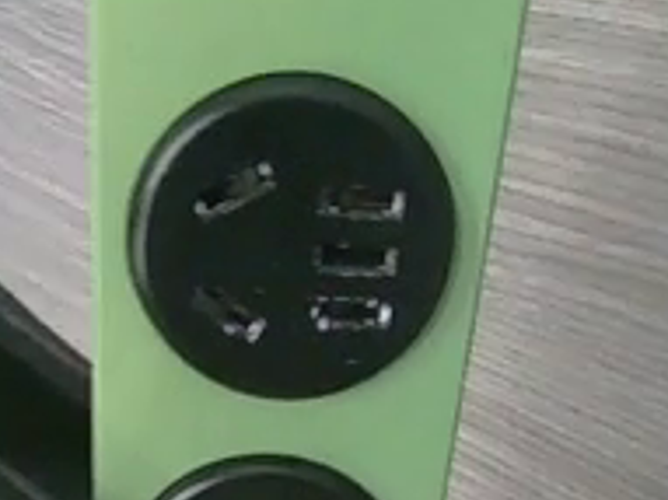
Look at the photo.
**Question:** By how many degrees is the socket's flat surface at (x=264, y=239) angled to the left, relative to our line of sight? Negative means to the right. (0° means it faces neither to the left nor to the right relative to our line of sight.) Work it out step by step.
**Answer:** Normal (right, down, forward): x=0.07, y=0.35, z=-0.94
Result: -2

